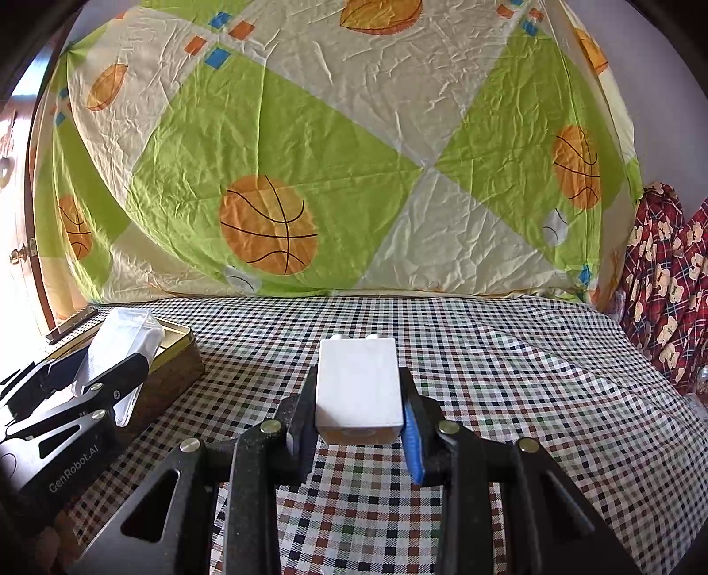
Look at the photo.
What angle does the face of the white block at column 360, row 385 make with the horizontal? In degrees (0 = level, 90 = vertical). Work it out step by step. Normal (right, down, forward): x=-0.01, y=-0.69, z=-0.72
Up: x=-0.02, y=-0.93, z=-0.36
Result: 25 degrees.
